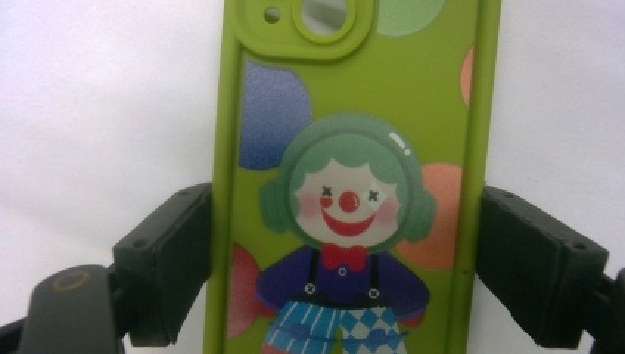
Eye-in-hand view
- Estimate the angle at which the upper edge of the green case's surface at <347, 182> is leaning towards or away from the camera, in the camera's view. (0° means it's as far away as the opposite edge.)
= towards the camera by 4°
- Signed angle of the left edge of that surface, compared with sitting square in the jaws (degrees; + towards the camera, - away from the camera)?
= -2
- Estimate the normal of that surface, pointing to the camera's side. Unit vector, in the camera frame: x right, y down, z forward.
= (-0.03, 0.06, -1.00)
